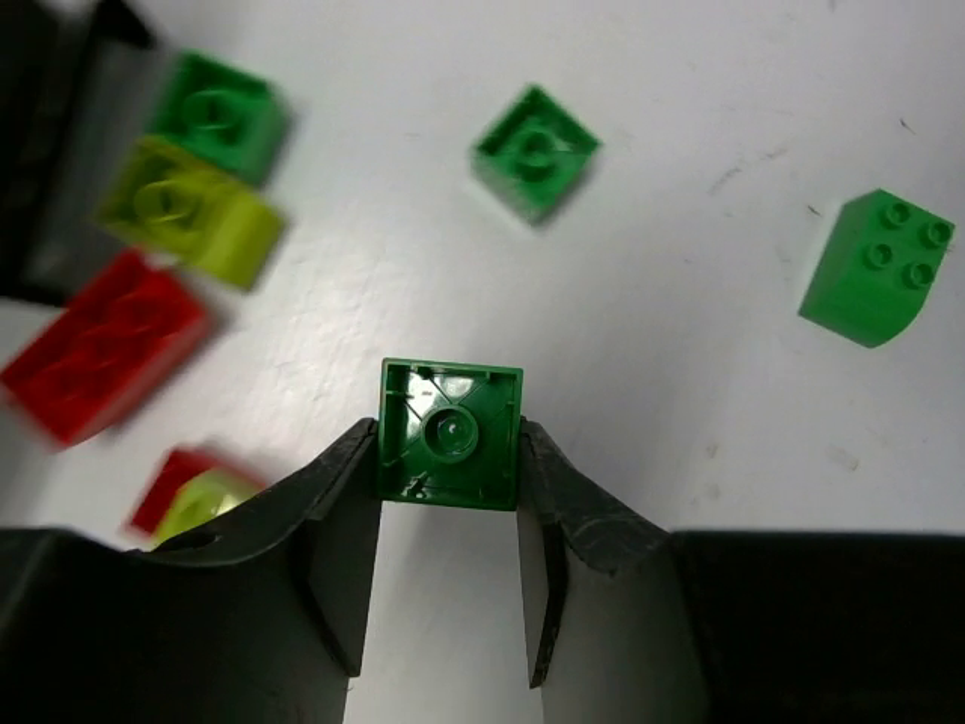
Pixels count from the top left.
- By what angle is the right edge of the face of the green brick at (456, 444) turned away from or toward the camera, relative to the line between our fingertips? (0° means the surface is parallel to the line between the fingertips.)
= toward by 1 deg
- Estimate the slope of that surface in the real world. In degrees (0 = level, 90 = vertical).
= 5 deg
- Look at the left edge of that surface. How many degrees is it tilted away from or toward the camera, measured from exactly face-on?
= away by 3 deg
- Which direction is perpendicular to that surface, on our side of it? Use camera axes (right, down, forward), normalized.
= [-0.01, -0.05, -1.00]
